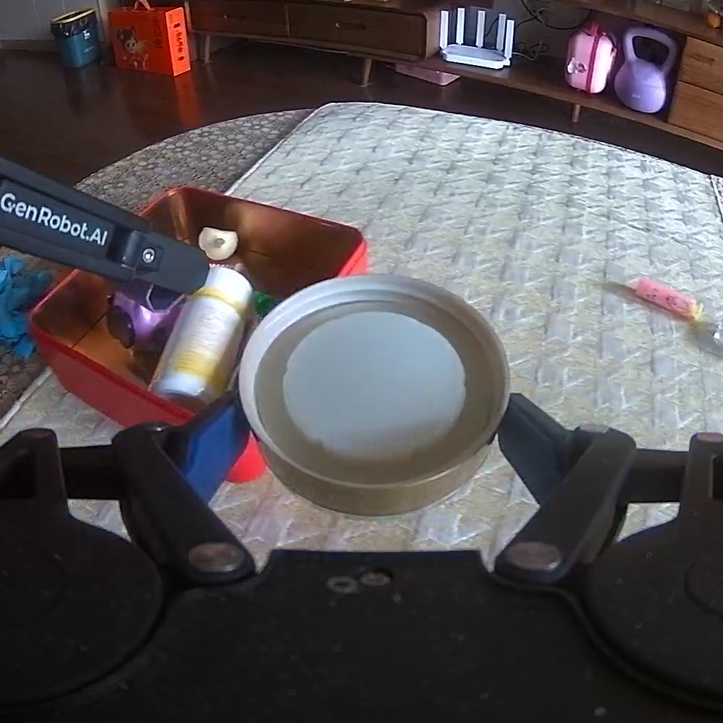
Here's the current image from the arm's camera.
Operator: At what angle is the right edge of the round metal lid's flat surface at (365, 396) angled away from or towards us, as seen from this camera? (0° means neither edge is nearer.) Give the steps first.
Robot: Normal (right, down, forward): [-0.01, -0.53, -0.85]
Result: 0°
